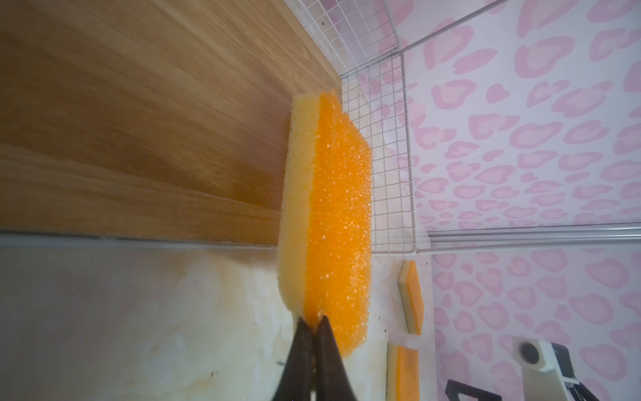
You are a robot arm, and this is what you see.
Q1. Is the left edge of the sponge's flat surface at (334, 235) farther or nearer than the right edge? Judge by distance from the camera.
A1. nearer

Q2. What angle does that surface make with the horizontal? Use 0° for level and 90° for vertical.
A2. 5°

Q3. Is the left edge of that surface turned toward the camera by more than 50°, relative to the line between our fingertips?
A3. yep

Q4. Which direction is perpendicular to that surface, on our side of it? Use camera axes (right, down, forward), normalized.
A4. [0.88, -0.03, -0.47]

